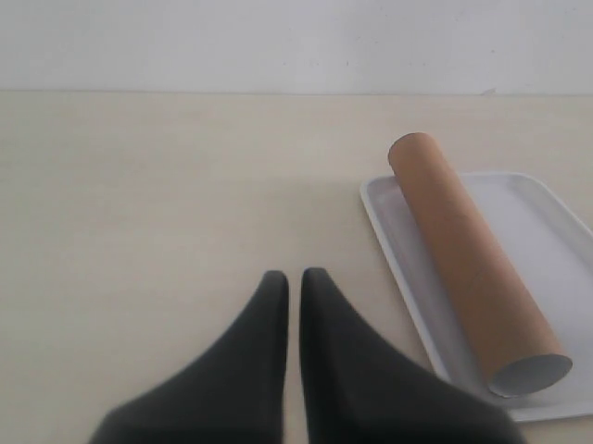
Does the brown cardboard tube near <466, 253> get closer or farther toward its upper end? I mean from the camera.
Farther.

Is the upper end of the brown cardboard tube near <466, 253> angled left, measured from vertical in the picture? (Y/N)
Y

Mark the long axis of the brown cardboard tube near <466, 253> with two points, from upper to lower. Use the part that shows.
<403, 137> and <541, 389>

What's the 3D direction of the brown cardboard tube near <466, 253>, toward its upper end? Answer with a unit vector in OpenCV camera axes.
[-0.10, -0.67, 0.74]

